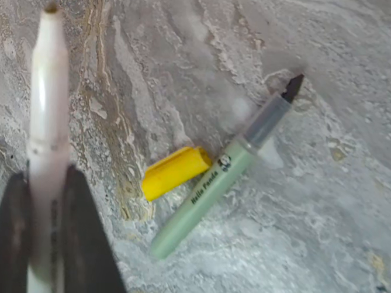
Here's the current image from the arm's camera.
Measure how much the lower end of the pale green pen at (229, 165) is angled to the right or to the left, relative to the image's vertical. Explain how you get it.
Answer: Ends: lower (154, 256); upper (303, 76)
Result: to the left by 40 degrees
